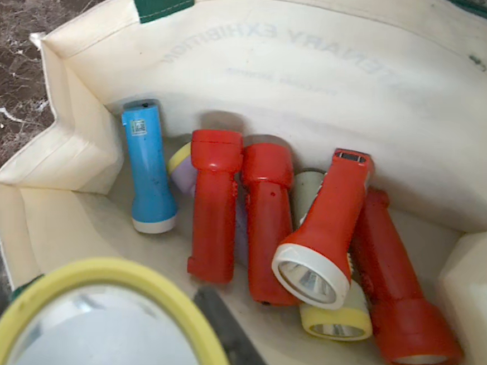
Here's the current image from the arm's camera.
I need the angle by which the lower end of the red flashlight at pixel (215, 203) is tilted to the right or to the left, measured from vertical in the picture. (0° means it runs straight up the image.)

4° left

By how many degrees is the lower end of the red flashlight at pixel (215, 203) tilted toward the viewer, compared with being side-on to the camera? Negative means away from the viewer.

-6

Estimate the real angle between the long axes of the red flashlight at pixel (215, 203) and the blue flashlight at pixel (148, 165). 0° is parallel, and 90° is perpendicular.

18°

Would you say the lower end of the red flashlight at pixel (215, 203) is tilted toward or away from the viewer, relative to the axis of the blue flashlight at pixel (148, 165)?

toward

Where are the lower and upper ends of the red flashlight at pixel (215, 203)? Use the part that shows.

(210, 282) and (221, 130)

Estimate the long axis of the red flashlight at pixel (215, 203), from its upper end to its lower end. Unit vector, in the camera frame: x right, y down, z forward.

[-0.10, 0.99, 0.05]

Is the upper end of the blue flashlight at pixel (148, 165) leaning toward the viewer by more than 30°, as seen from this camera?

no

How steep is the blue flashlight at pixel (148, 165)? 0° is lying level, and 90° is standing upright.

24°

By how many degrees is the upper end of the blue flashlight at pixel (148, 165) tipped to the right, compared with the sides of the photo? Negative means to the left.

-8

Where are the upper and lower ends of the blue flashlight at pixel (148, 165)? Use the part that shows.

(139, 101) and (157, 233)

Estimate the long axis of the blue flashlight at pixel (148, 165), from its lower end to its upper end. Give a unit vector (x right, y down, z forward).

[-0.09, -0.95, -0.29]

